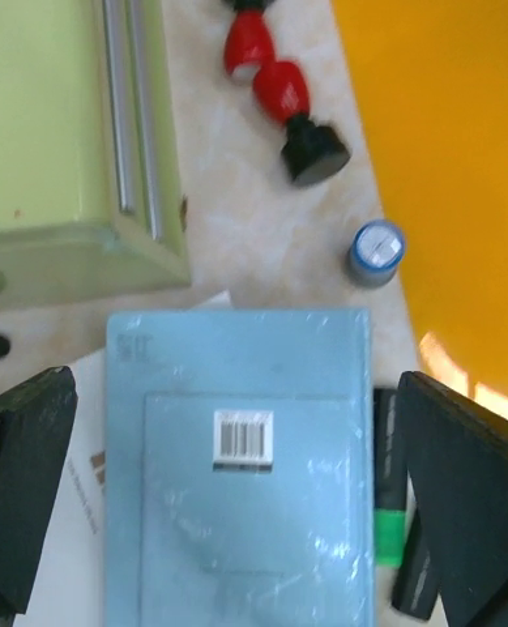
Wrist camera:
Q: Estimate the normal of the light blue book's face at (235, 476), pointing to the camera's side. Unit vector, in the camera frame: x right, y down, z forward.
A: x=-0.09, y=-0.10, z=-0.99
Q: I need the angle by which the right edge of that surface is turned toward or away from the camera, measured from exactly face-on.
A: toward the camera by 7°
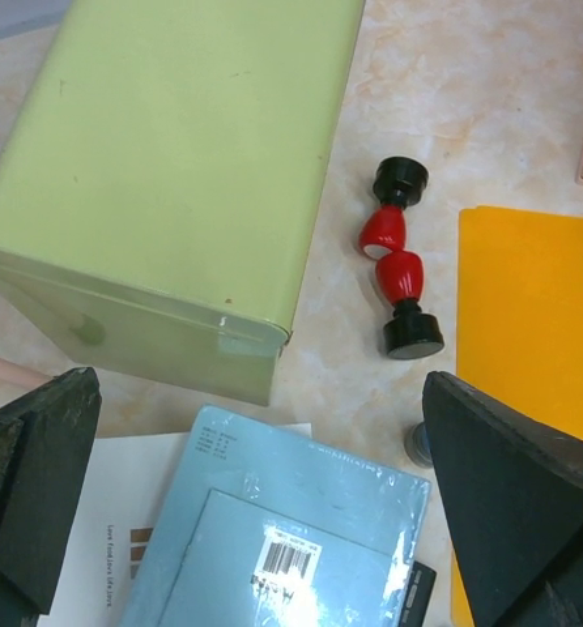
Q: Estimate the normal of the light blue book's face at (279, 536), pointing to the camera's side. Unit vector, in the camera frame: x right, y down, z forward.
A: x=0.09, y=-0.36, z=-0.93
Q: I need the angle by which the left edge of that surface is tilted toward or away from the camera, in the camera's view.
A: toward the camera by 4°
